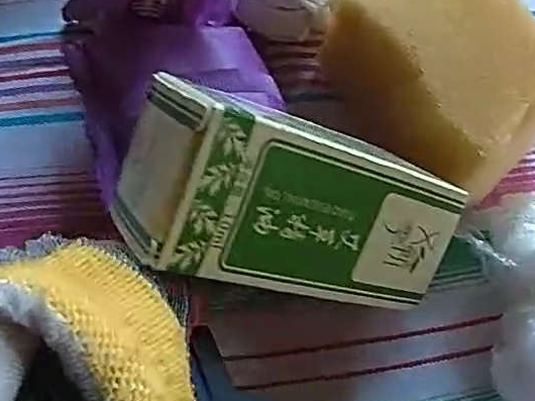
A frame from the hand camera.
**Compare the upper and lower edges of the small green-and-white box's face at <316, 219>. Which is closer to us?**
upper

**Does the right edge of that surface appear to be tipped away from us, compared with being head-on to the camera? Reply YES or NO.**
YES

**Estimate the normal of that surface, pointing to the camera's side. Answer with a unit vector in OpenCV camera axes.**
(0.47, 0.33, -0.82)

